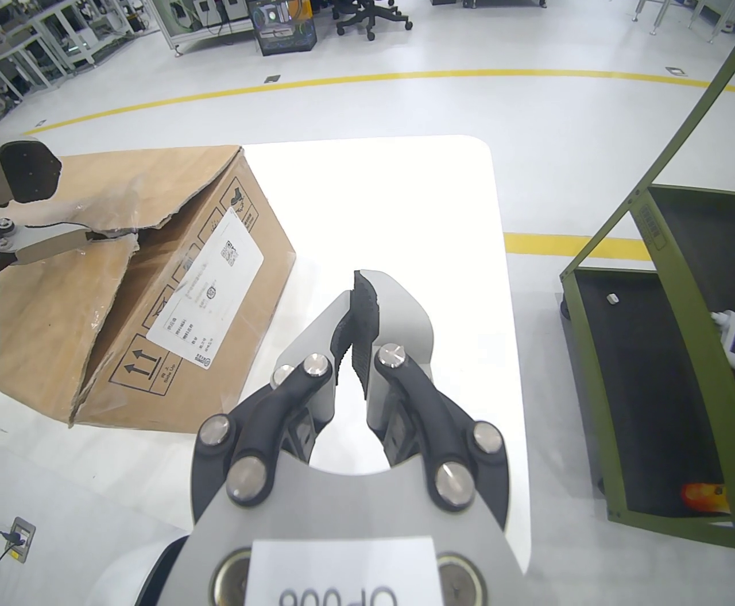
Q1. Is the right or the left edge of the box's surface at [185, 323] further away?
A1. The right edge.

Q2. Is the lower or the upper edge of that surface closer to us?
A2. The upper edge.

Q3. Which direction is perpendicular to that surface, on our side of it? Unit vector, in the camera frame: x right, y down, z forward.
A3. x=0.97, y=0.15, z=-0.18

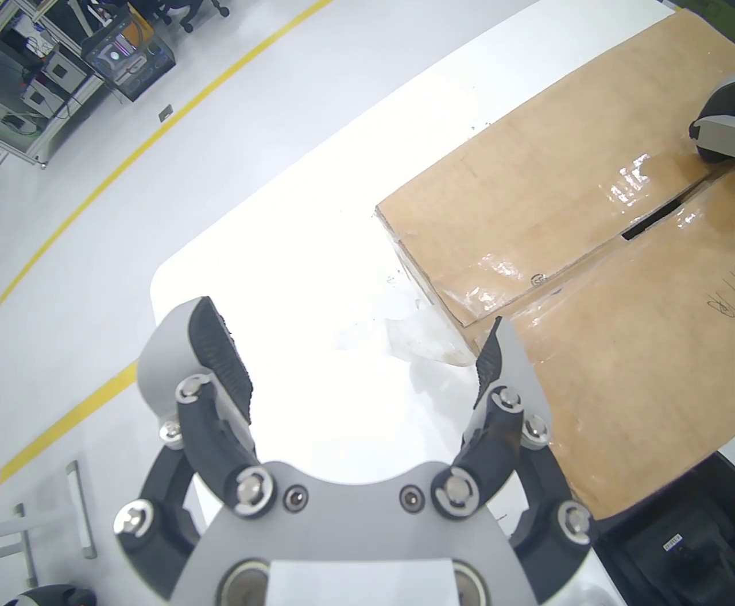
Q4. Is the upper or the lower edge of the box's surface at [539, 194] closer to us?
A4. The lower edge.

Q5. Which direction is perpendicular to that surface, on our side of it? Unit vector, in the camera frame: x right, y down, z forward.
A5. x=-0.31, y=-0.28, z=-0.91

